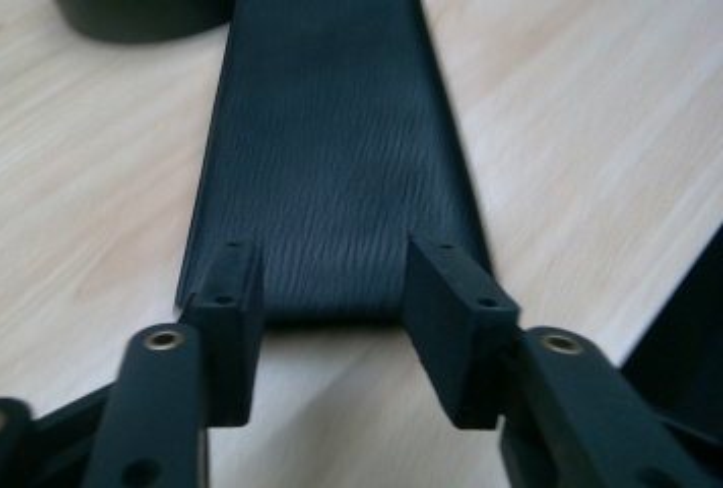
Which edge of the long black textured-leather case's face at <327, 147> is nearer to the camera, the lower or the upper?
the lower edge
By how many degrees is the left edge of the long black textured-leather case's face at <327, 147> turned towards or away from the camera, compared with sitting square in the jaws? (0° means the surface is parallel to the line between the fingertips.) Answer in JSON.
{"direction": "away", "degrees": 6}
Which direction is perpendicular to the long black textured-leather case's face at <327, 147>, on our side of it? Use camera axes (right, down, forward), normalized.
(0.04, -0.54, -0.84)
